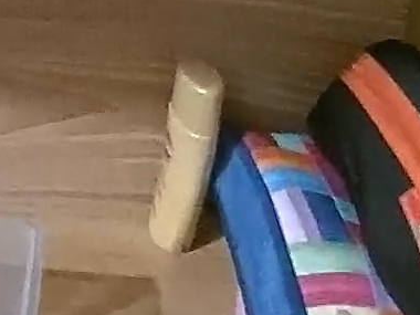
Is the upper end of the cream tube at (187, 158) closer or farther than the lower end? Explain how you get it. Ends: upper (203, 62); lower (166, 252)
Axis, lower to upper (right, down, forward): [0.20, -0.82, -0.53]
Result: closer
